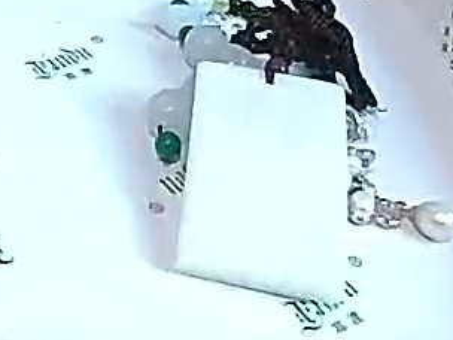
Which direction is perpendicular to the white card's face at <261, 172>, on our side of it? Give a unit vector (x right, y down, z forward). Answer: (0.14, -0.58, -0.80)
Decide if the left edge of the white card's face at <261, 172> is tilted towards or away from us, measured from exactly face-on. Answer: Towards us
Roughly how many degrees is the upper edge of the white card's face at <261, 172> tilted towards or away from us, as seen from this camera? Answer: 36° away from us
